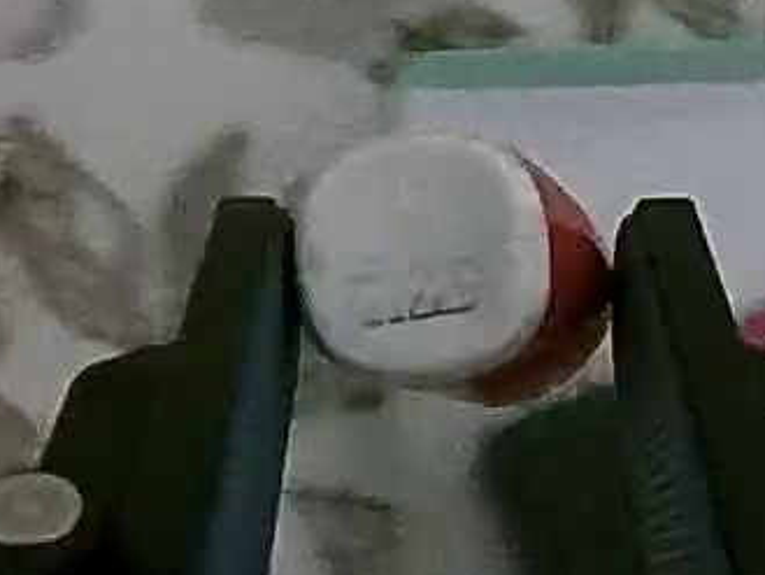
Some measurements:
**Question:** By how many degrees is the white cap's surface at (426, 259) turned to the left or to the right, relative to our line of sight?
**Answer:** to the left by 6 deg

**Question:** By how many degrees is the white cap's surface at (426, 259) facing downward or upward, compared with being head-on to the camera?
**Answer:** upward by 8 deg

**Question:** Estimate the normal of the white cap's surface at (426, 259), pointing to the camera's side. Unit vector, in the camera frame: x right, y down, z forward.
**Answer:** [-0.14, -0.12, -0.98]

